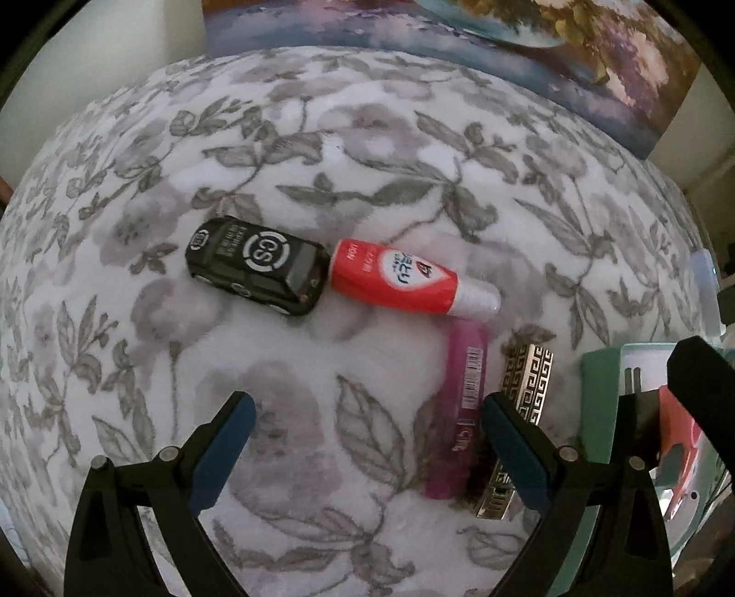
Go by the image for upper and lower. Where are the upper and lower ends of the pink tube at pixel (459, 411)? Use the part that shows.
(469, 320) and (443, 500)

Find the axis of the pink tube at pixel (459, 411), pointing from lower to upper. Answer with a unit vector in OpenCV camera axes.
(0.15, -0.95, 0.29)

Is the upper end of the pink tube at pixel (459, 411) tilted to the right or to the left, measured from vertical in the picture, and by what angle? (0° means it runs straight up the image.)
8° to the right

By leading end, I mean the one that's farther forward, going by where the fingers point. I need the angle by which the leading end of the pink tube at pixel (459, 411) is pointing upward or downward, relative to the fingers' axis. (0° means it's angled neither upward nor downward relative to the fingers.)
61° upward

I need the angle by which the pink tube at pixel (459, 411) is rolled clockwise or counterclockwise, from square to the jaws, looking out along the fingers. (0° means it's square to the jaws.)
10° clockwise

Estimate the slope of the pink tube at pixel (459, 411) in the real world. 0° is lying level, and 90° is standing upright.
0°

